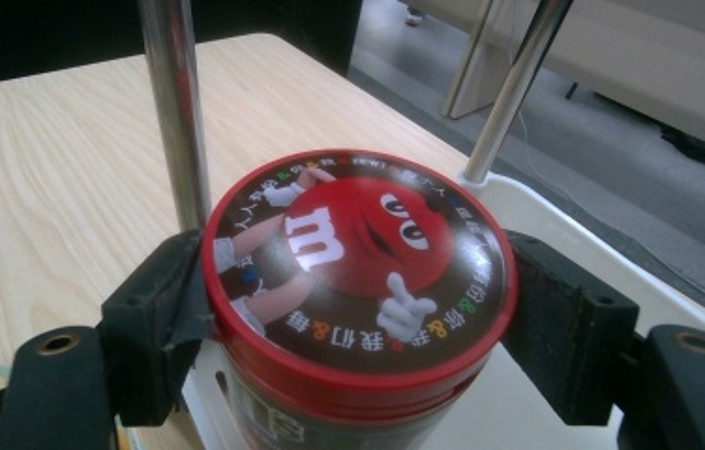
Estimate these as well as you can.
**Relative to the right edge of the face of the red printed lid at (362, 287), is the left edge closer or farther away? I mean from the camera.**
closer

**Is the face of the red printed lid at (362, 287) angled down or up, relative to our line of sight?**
up

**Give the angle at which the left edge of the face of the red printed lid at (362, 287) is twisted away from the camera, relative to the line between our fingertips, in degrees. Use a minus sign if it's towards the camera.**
-2

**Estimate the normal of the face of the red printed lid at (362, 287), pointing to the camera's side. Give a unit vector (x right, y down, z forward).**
(0.13, -0.67, -0.74)

